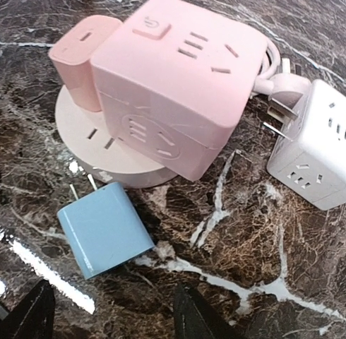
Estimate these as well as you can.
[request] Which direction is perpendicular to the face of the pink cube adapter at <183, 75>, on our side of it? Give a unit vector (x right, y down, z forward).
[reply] (0.12, -0.33, -0.94)
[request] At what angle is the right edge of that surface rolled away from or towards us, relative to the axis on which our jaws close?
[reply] Towards us by 6°.
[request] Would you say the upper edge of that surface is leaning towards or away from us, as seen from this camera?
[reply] Away from us.
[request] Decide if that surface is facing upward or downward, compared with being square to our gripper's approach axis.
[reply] Upward.
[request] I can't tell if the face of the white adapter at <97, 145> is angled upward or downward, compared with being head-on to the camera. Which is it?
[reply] Upward.
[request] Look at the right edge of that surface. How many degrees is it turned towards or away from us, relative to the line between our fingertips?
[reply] Towards us by 7°.
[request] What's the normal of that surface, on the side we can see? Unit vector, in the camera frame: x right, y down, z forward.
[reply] (0.10, -0.33, -0.94)
